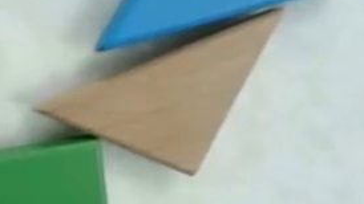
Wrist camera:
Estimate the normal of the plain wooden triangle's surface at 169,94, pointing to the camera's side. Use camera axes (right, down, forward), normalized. (0.23, 0.15, -0.96)
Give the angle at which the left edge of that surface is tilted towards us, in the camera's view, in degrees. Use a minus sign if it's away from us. 12
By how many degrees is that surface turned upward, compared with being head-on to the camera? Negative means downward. -8
